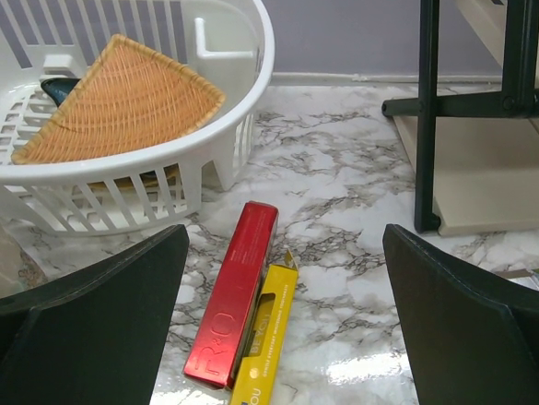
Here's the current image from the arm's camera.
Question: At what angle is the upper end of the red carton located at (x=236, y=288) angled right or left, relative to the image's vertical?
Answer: right by 16 deg

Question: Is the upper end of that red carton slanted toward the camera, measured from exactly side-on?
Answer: no

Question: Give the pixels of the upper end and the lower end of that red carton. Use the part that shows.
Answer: (x=261, y=202) and (x=208, y=385)

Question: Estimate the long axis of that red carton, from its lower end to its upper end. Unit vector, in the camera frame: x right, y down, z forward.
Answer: x=0.22, y=-0.83, z=0.52

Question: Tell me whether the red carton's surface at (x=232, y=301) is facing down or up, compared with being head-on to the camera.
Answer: up

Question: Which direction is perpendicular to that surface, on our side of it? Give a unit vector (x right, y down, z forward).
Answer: x=0.05, y=-0.52, z=-0.85

